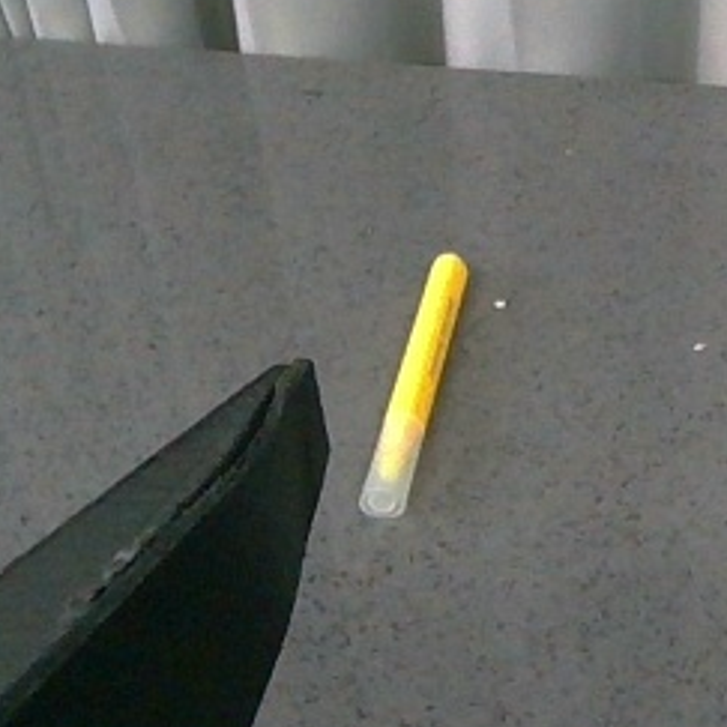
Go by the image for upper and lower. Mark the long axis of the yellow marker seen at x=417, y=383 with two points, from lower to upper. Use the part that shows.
x=378, y=516 and x=454, y=255
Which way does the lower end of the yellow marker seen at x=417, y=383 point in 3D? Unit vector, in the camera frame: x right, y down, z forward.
[-0.23, 0.70, -0.68]
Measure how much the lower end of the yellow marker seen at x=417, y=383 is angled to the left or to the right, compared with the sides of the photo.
16 degrees to the left
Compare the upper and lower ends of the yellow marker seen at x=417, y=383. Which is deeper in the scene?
the upper end
